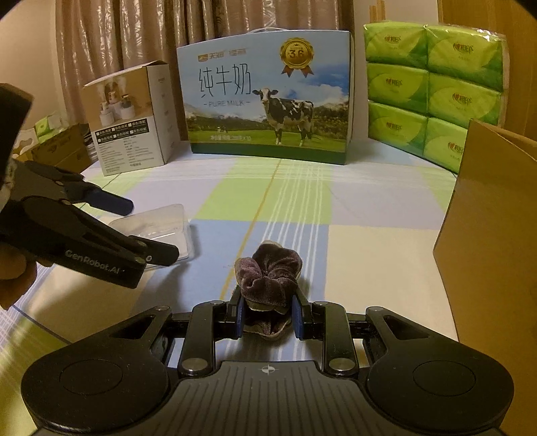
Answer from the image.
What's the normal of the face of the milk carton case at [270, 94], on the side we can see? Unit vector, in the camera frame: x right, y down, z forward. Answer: x=-0.33, y=0.54, z=-0.77
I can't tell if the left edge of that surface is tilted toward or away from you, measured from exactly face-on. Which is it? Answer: away
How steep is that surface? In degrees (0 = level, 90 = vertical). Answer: 88 degrees
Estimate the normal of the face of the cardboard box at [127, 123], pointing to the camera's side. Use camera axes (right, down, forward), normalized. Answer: x=0.08, y=0.57, z=-0.82
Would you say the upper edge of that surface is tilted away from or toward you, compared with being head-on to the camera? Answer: toward
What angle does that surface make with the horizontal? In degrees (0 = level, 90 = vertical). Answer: 89 degrees
